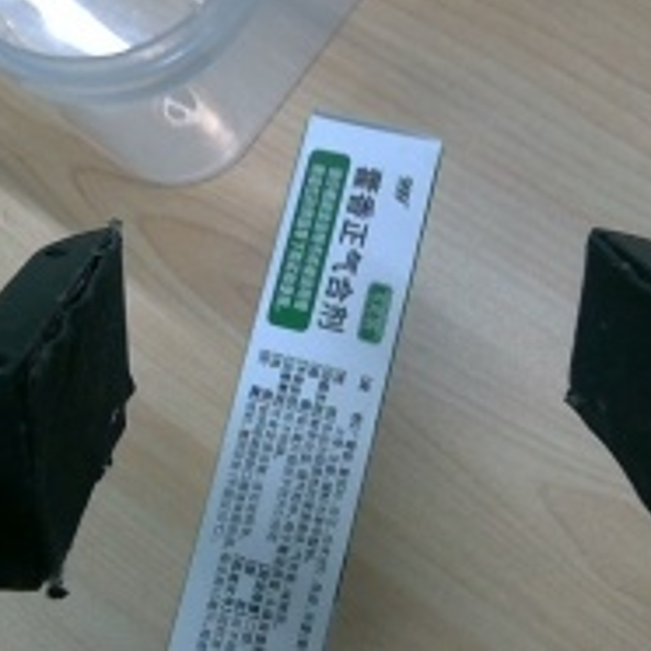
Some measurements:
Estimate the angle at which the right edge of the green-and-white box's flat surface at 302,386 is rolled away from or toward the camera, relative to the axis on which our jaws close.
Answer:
toward by 4°
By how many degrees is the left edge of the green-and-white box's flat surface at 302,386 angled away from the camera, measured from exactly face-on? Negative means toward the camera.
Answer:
2
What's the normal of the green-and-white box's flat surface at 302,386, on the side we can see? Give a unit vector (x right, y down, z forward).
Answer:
(-0.01, -0.10, -1.00)
